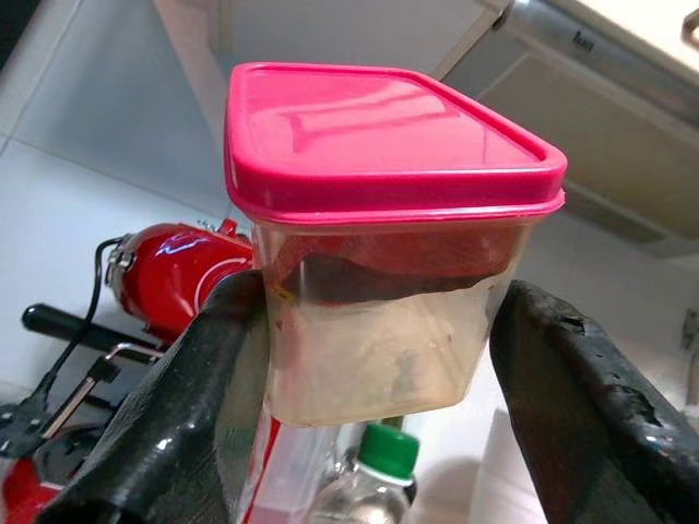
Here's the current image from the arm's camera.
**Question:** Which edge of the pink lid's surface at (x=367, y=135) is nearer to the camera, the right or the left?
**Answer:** Left.

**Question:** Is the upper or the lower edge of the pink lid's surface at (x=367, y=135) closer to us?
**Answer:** Lower.

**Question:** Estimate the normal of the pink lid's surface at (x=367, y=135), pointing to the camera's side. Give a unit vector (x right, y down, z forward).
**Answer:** [0.08, -0.85, -0.52]

